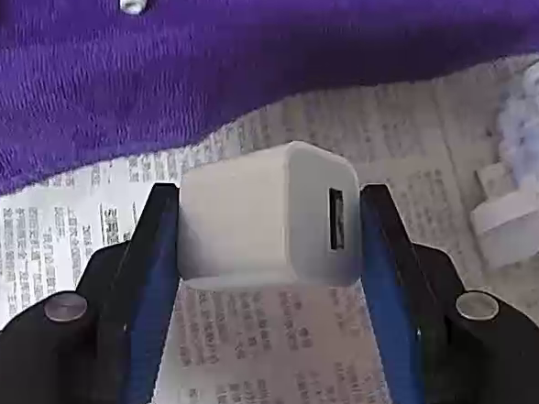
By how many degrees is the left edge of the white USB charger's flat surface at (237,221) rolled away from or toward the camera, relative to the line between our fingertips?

35° away from the camera

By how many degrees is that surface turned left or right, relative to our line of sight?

37° left

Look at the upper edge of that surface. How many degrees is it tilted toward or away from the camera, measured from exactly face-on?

6° away from the camera

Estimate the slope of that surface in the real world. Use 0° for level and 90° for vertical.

48°

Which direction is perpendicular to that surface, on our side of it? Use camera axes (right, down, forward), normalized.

(-0.56, -0.11, -0.82)

